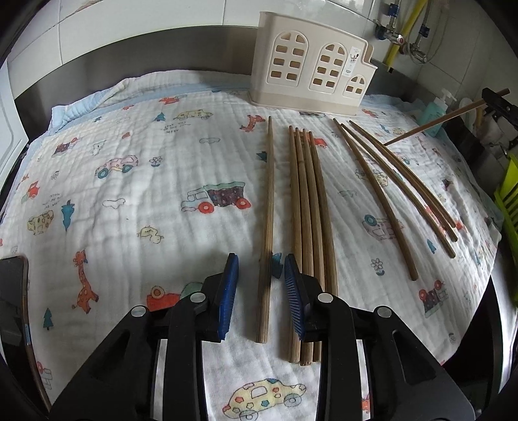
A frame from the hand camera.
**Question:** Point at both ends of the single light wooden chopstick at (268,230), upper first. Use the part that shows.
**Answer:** (272,116) and (262,343)

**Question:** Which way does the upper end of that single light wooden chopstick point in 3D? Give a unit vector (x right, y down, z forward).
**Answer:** x=0.06, y=-0.82, z=0.57

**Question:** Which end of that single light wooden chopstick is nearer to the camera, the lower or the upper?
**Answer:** The lower end

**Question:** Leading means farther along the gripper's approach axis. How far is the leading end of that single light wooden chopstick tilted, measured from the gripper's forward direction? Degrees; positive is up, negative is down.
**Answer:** 39

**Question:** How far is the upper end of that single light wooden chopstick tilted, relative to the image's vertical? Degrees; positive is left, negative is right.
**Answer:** -2

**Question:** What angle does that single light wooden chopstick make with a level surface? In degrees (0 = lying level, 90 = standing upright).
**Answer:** 0°

